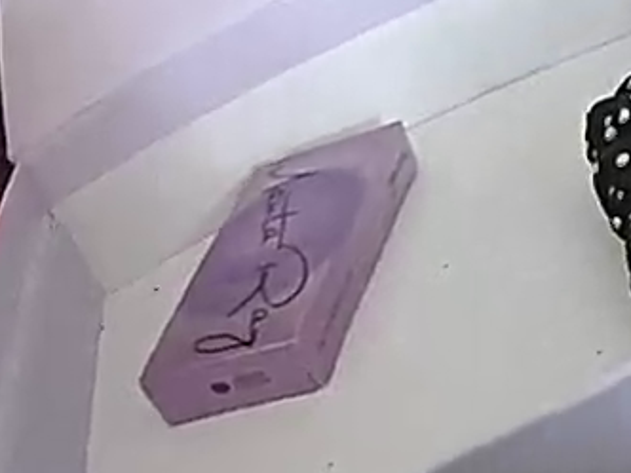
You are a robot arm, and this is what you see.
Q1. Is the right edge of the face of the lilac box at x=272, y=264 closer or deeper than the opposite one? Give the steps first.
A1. Normal (right, down, forward): (-0.42, -0.78, -0.46)
Result: Closer

